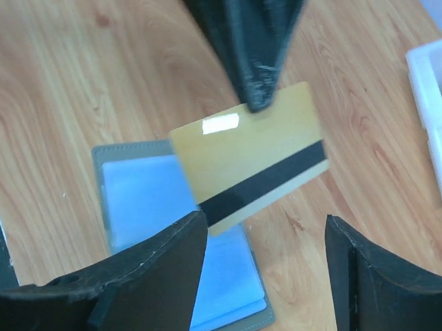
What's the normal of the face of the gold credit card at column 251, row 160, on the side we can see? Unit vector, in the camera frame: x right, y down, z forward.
(0.45, 0.03, -0.89)
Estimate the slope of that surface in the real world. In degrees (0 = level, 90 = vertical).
30 degrees
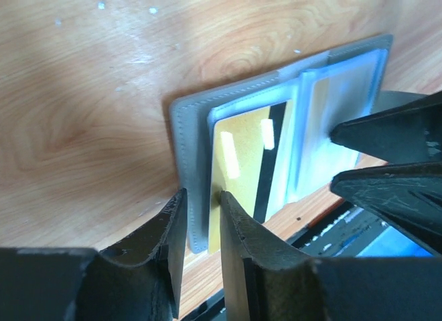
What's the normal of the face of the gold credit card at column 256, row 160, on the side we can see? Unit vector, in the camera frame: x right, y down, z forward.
(0.56, 0.46, -0.70)
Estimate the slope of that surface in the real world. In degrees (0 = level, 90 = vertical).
1 degree
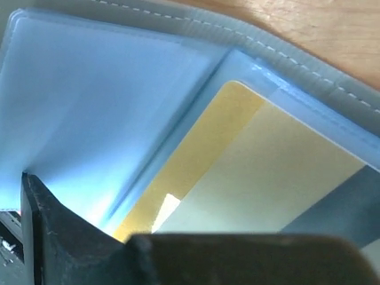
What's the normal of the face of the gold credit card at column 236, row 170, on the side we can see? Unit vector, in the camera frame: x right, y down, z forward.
(-0.44, 0.32, -0.84)
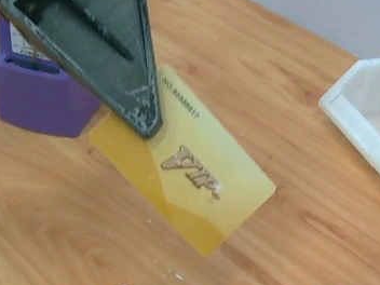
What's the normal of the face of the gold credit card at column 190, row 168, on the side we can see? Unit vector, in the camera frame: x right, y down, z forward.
(0.03, -0.10, -0.99)
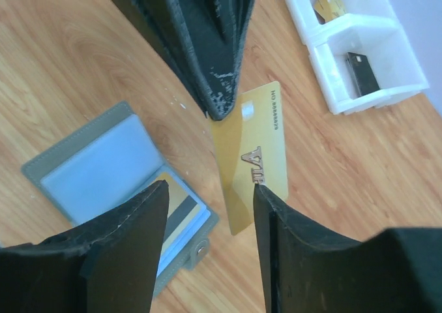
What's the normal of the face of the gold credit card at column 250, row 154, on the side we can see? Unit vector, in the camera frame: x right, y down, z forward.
(0.59, 0.24, -0.77)
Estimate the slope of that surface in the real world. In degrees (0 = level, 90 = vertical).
32 degrees
